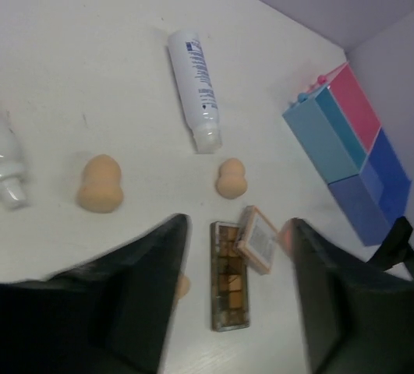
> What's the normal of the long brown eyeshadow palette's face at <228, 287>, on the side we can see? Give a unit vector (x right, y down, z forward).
(0.58, -0.25, -0.78)
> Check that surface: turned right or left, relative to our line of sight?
right
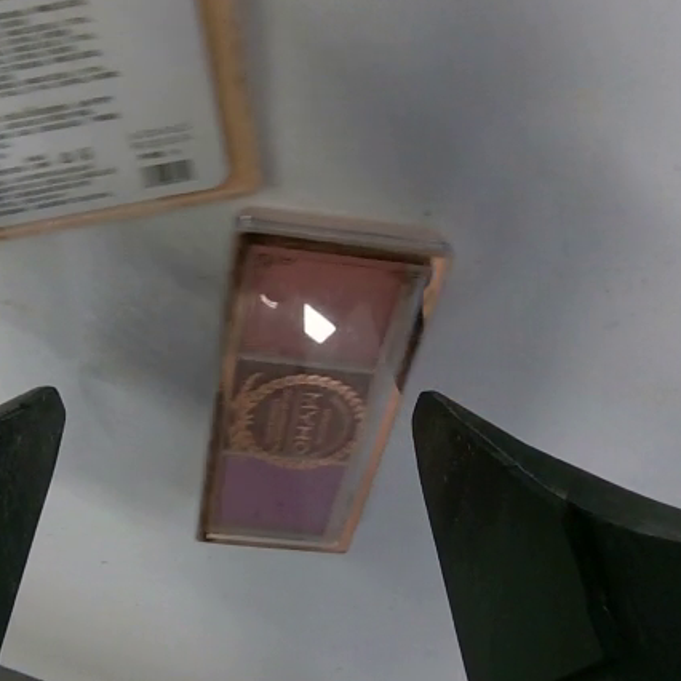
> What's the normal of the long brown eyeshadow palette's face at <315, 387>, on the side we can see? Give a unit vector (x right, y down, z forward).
(0.13, 0.59, -0.80)
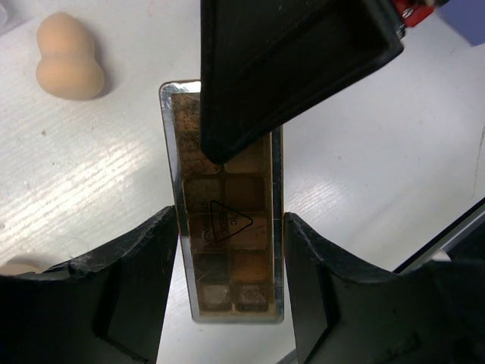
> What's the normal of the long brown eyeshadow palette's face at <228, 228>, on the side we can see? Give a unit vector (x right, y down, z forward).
(-0.04, 0.27, -0.96)
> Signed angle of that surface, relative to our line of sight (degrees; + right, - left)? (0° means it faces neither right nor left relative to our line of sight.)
-5
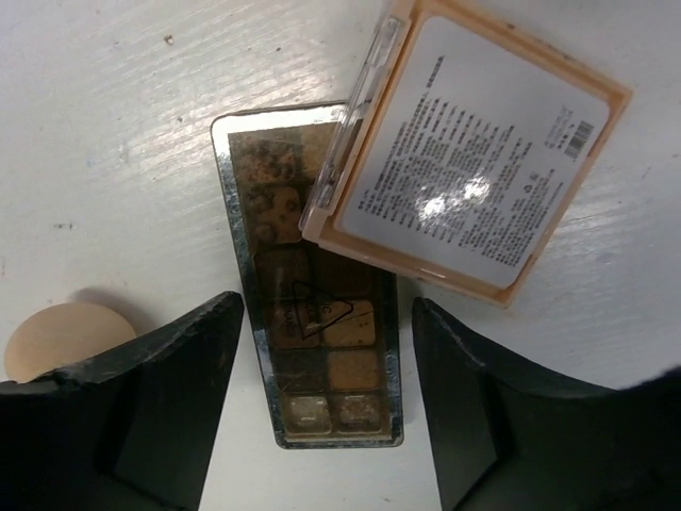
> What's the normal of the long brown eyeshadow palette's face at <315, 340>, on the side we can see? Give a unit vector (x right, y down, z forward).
(-0.08, 0.37, -0.92)
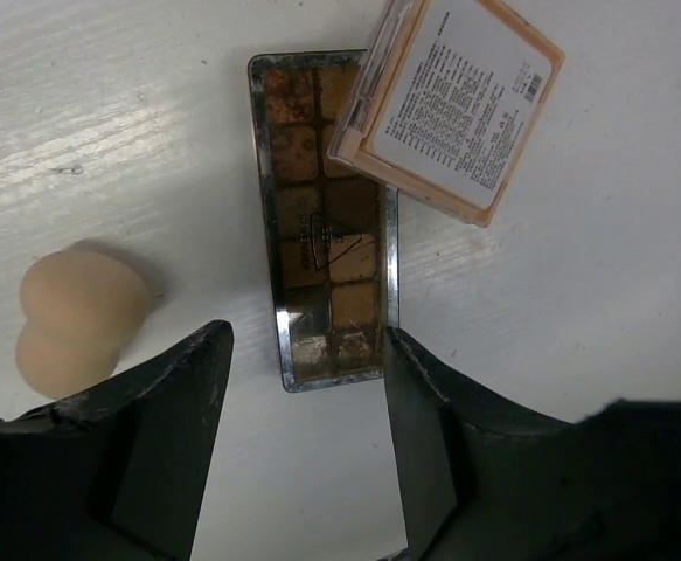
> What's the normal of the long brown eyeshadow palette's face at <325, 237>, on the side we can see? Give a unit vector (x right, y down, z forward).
(0.22, 0.33, -0.92)
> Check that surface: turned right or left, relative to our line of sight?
right
